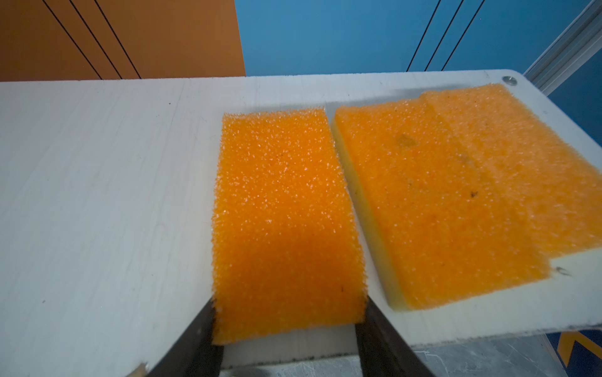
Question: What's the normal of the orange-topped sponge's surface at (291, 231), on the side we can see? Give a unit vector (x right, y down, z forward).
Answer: x=0.06, y=-0.49, z=-0.87

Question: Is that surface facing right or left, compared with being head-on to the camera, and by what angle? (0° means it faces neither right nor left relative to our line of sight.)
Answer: 1° right.

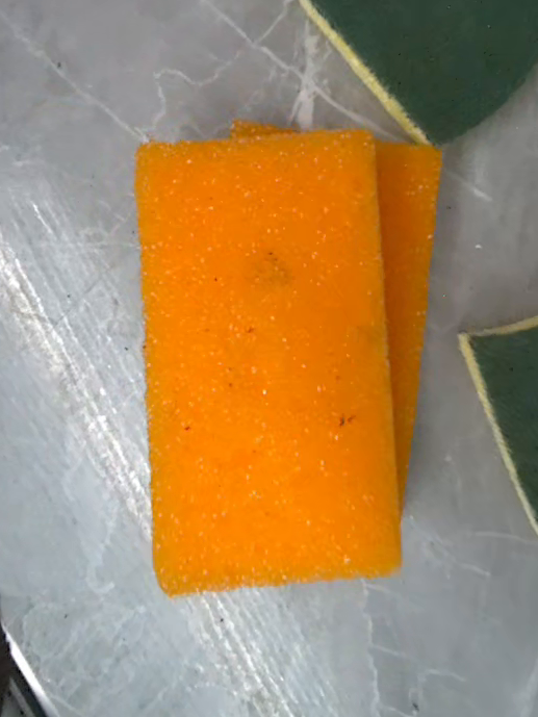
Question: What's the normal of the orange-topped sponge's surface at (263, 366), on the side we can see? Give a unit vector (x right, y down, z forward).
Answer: x=-0.07, y=0.08, z=-0.99

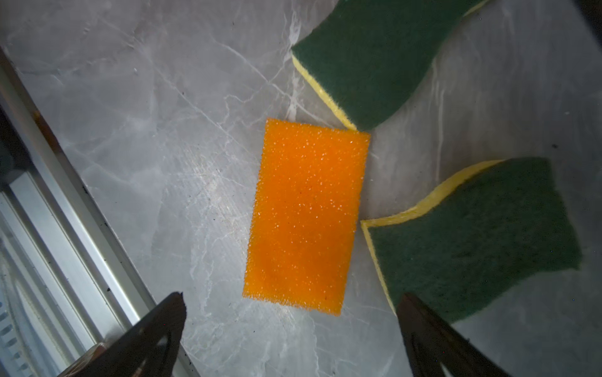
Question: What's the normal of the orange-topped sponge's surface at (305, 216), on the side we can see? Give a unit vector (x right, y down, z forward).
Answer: x=-0.04, y=0.07, z=-1.00

